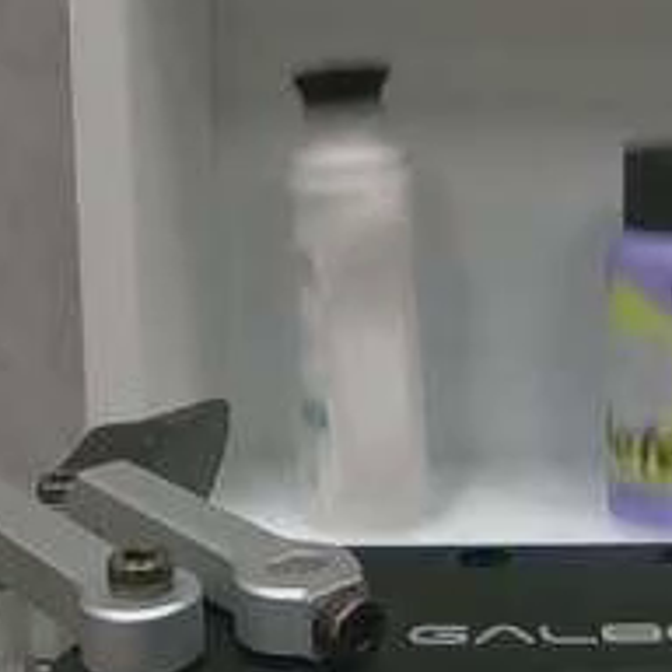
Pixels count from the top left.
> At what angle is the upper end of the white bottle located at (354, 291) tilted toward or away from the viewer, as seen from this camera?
12 deg toward.
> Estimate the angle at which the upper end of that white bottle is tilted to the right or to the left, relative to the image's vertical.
3 deg left.
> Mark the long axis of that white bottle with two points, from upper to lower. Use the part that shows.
(342, 64) and (367, 528)
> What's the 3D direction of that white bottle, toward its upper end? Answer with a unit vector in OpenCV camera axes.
x=-0.06, y=-0.97, z=-0.23
